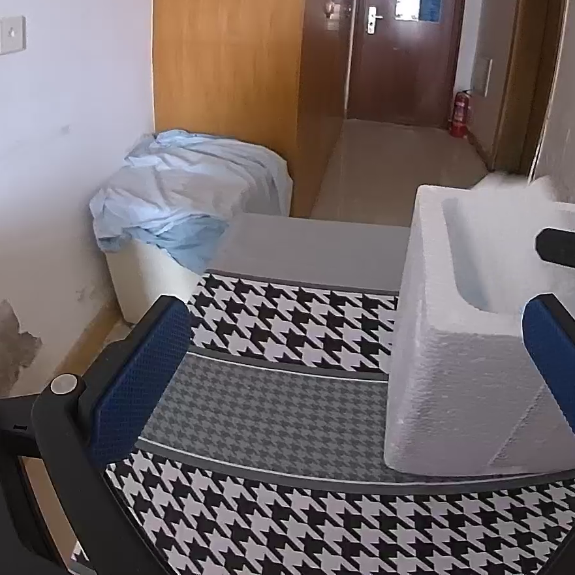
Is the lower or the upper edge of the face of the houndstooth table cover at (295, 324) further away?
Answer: upper
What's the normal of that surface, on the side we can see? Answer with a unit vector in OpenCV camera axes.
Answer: x=0.00, y=-0.78, z=-0.63
